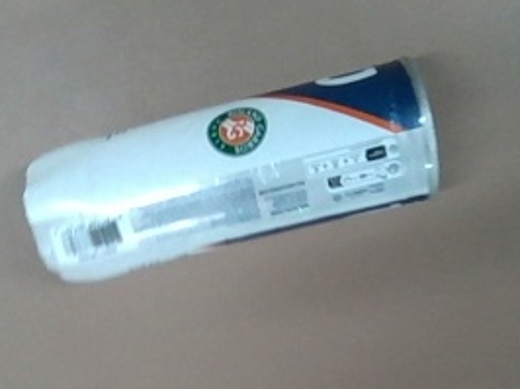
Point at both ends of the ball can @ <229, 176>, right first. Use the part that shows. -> <433, 117> and <31, 234>
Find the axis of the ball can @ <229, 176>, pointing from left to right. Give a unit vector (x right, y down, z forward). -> [0.96, -0.27, -0.04]
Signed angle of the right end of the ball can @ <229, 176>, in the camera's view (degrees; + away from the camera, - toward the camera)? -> -4
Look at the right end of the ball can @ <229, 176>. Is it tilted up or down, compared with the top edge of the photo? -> Up
